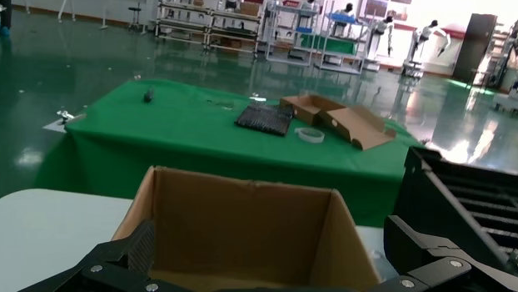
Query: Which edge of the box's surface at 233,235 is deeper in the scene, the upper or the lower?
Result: The lower edge
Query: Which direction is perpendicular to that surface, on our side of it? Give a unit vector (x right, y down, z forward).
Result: [0.03, 0.41, -0.91]
